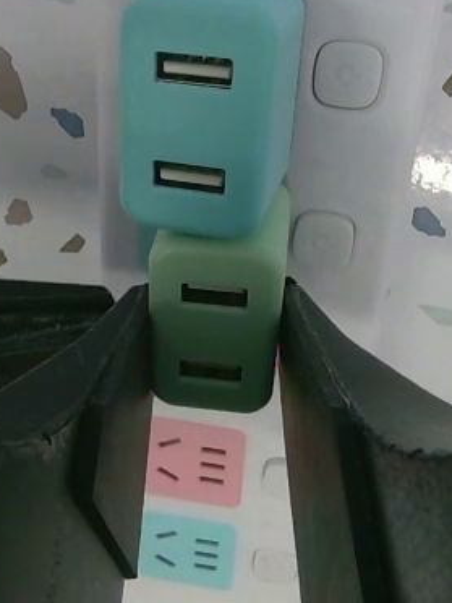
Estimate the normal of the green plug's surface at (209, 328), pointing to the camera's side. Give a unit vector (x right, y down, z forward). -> [-0.08, 0.56, -0.83]
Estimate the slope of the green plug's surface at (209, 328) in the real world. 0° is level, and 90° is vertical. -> 5 degrees
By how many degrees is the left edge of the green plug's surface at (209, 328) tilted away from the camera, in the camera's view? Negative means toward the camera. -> 7
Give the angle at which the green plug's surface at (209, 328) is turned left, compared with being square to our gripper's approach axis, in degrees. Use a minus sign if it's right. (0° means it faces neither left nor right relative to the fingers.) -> 5
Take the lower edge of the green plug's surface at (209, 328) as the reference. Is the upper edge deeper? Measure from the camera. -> No
